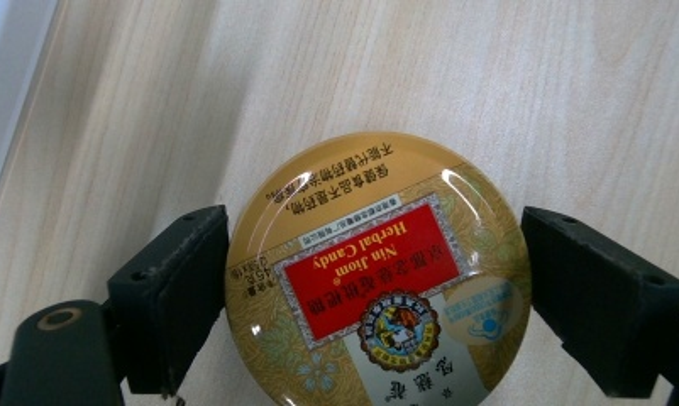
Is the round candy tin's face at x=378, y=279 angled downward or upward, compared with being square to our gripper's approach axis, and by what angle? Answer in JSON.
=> {"direction": "up", "degrees": 21}
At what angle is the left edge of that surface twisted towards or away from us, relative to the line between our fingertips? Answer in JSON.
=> {"direction": "towards", "degrees": 1}
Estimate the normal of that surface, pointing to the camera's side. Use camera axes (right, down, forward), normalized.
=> [0.01, -0.04, -1.00]
